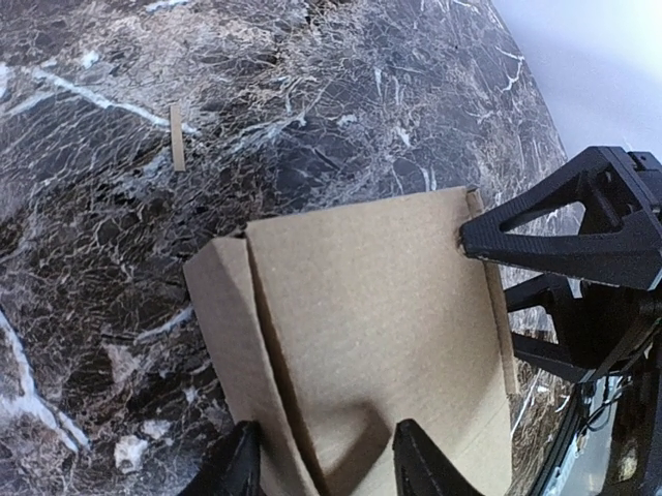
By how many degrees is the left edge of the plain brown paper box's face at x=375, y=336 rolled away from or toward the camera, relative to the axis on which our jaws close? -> 35 deg toward
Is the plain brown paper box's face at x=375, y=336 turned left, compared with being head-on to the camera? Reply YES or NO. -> NO
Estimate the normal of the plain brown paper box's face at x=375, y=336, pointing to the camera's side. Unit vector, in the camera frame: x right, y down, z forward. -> (0.58, -0.17, -0.80)
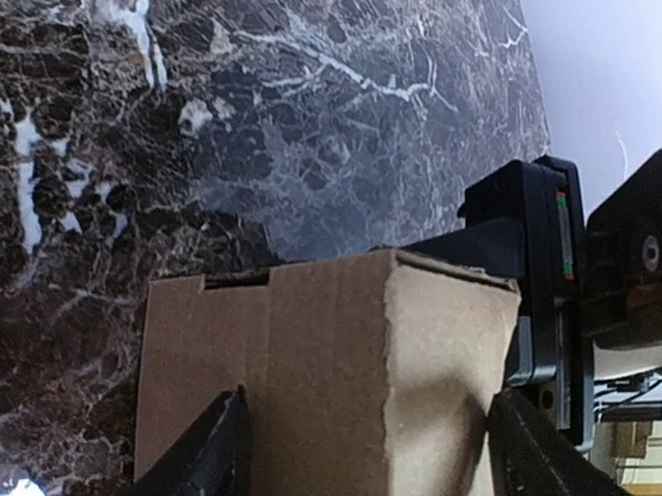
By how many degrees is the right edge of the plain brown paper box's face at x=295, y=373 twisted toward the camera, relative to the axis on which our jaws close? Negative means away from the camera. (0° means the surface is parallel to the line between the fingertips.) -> 37
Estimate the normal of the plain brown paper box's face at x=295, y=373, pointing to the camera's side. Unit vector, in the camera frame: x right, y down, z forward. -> (-0.67, -0.14, -0.73)
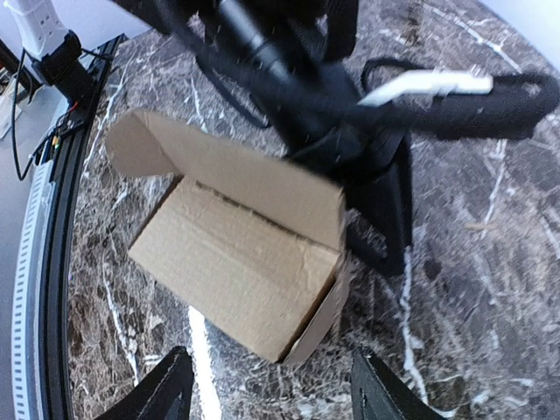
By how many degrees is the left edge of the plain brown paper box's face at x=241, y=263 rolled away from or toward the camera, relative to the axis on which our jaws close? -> 11 deg away
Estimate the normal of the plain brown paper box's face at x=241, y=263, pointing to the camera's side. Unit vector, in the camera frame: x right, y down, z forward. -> (-0.17, -0.42, -0.89)
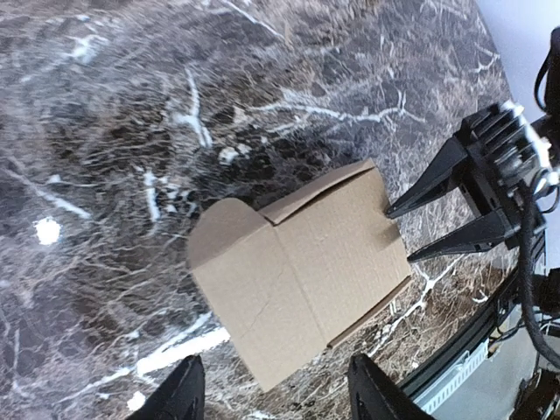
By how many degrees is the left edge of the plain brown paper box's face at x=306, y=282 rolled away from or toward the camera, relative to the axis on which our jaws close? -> 26 deg toward
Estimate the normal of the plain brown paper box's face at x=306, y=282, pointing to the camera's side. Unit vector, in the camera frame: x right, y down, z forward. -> (0.45, -0.03, -0.89)
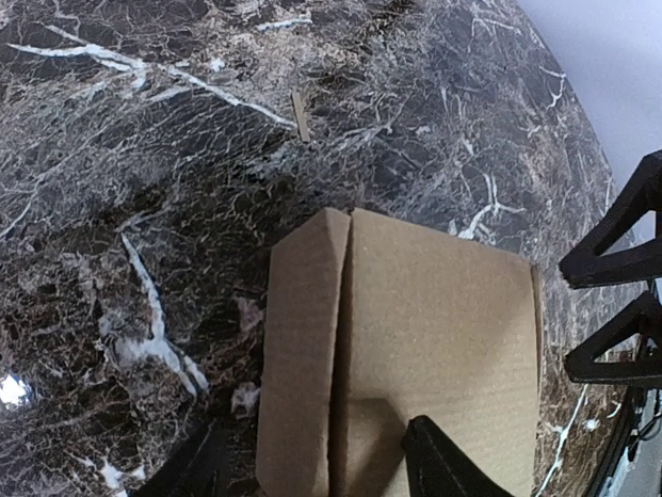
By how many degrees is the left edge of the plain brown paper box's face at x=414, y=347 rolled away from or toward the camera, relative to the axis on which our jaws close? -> 27 deg toward
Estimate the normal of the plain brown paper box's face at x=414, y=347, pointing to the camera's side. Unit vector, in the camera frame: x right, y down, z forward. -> (0.48, -0.24, -0.84)
